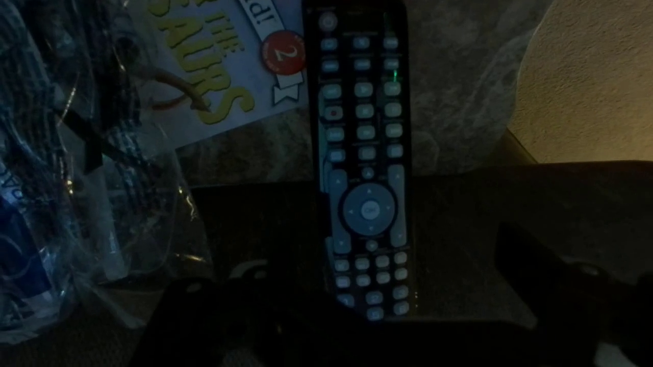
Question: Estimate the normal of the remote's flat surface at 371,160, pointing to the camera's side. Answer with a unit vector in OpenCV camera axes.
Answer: x=0.15, y=0.12, z=-0.98

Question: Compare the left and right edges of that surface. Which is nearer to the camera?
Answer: left

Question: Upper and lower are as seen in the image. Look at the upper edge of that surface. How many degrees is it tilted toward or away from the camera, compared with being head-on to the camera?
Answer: 3° toward

